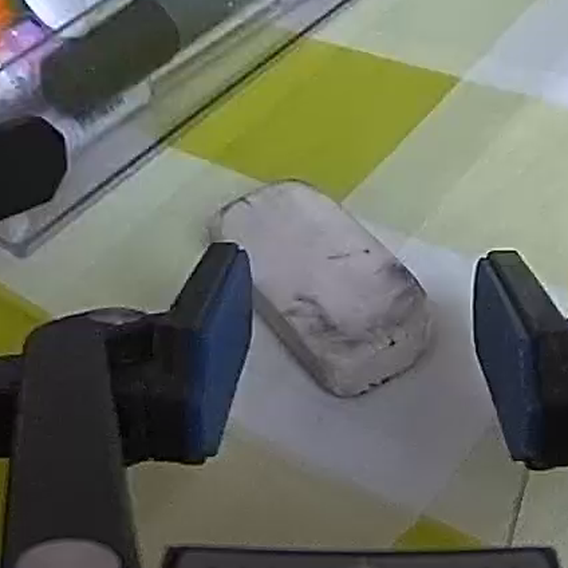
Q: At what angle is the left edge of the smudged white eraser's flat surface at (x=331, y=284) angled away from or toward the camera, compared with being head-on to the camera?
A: 16° away from the camera
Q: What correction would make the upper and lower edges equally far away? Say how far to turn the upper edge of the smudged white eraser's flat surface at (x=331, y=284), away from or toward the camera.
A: Turn it 38° toward the camera
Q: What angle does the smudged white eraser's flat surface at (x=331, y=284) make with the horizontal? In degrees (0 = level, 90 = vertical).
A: 7°
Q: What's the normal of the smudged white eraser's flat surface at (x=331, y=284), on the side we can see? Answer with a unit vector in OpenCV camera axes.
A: (-0.25, -0.60, -0.76)
